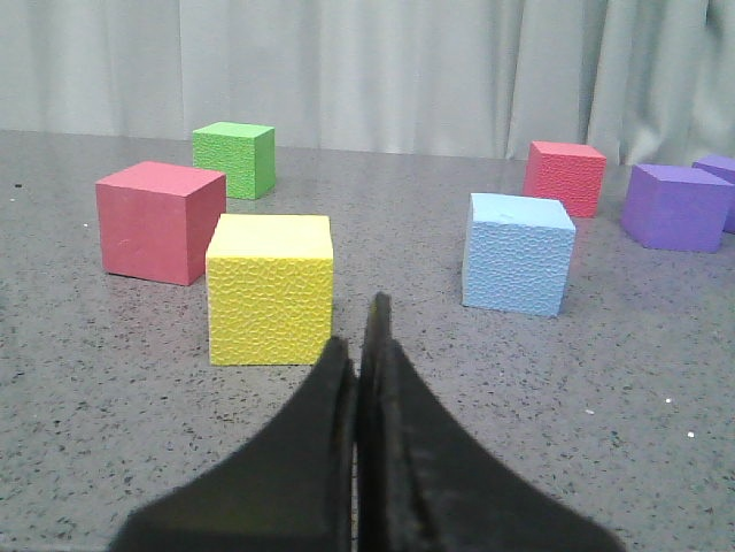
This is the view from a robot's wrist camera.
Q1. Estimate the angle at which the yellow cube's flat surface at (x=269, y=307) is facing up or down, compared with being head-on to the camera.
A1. Down by 27 deg.

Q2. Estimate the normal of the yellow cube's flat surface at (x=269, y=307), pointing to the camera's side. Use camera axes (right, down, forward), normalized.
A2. x=0.12, y=0.41, z=-0.90

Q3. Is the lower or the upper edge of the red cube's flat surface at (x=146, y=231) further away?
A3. Lower.

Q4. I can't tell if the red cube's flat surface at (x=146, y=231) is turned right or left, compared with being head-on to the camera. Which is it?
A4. Left.

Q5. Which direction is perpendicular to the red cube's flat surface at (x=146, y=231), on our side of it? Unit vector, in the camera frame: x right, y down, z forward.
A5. x=-0.20, y=0.39, z=-0.90

